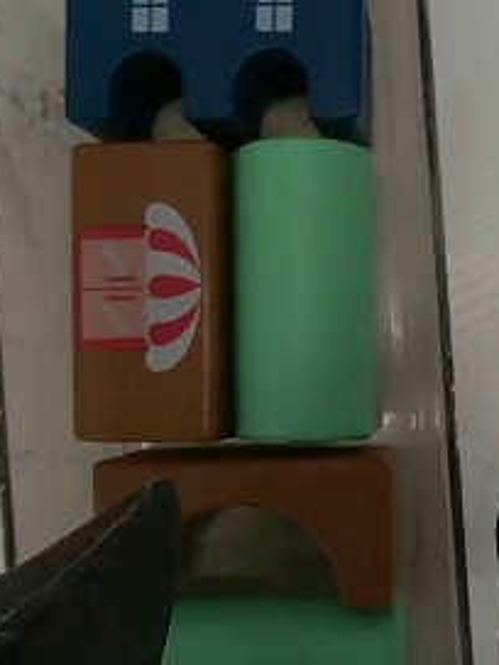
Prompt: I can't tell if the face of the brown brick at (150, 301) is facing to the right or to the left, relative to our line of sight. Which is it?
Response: Left

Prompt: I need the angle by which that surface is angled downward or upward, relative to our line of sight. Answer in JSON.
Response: {"direction": "up", "degrees": 7}

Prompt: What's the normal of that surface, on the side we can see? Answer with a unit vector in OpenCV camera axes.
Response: [-0.19, -0.09, -0.98]

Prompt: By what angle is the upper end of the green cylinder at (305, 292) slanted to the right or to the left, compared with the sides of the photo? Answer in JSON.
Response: {"direction": "left", "degrees": 2}

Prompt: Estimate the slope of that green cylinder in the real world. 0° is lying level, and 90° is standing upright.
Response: 2 deg

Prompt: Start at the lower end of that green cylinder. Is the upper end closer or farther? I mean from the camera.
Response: Farther

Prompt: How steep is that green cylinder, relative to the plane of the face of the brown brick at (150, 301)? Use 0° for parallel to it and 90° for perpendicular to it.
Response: 0 deg

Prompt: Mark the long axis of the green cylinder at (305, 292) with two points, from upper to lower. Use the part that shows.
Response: (300, 139) and (310, 440)

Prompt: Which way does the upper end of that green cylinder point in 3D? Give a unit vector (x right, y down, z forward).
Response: [-0.03, -0.99, 0.10]

